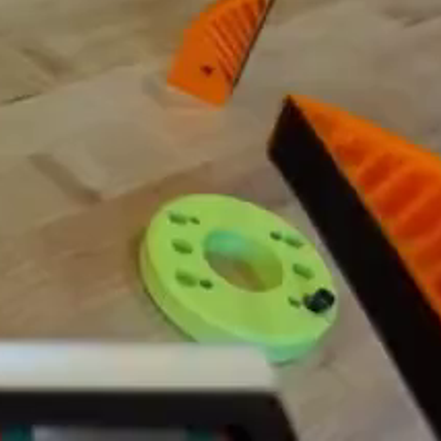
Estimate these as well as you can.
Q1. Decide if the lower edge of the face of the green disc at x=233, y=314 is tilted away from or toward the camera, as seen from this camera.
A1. Toward.

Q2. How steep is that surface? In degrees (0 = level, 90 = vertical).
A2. 1 degree.

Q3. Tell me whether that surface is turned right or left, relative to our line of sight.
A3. Right.

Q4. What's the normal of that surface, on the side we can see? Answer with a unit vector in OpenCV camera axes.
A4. (0.34, -0.68, -0.65)

